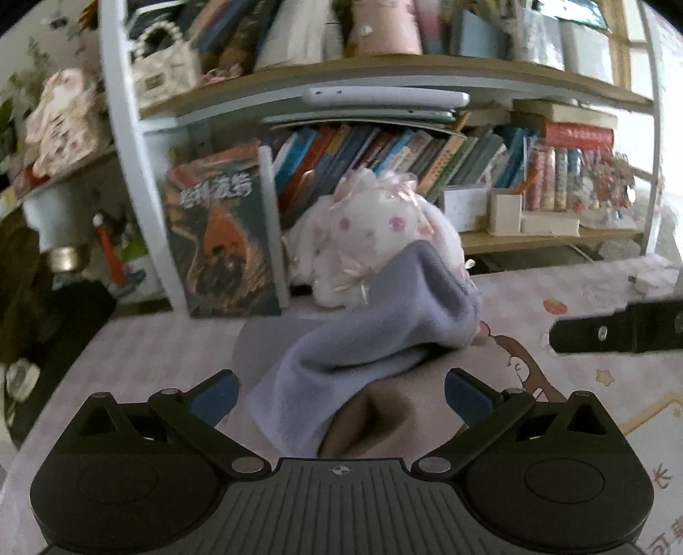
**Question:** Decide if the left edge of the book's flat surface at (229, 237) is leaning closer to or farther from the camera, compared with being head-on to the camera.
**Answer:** Farther.

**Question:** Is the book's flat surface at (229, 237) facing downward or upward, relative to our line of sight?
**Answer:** Down.

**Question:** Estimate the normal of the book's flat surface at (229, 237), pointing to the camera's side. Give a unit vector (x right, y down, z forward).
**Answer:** (-0.24, 0.25, -0.94)

